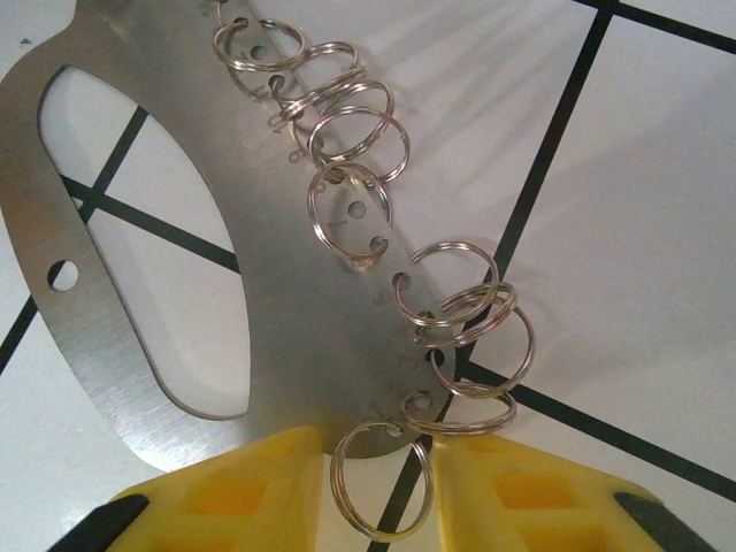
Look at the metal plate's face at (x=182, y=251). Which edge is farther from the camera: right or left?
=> the left edge
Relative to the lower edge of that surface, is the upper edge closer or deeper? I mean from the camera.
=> deeper
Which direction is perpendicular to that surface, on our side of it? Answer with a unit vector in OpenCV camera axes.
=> (-0.08, -0.17, -0.98)
